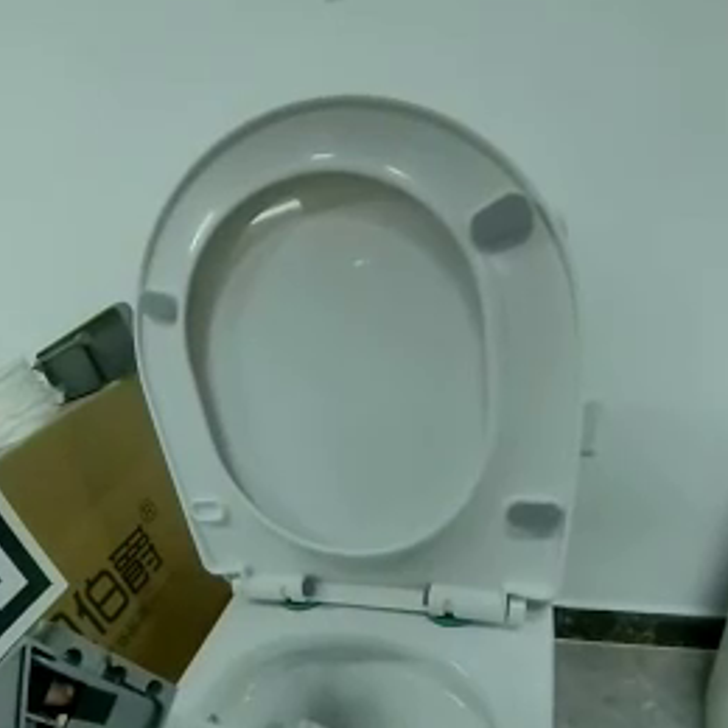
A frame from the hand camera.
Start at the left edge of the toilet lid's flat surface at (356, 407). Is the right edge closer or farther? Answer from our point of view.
closer
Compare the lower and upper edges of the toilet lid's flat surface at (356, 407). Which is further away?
lower
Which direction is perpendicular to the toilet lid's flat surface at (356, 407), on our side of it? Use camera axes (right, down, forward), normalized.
(-0.27, 0.12, -0.95)
